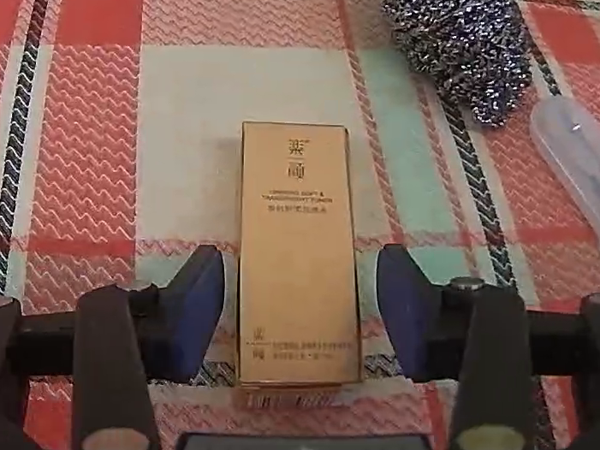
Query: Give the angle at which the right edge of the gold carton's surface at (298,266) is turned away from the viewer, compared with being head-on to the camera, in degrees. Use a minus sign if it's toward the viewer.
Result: 5
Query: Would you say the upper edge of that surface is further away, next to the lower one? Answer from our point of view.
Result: Yes.
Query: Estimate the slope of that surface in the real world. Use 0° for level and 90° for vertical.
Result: 5 degrees.
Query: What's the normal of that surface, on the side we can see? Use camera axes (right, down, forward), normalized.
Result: [0.09, -0.41, -0.91]
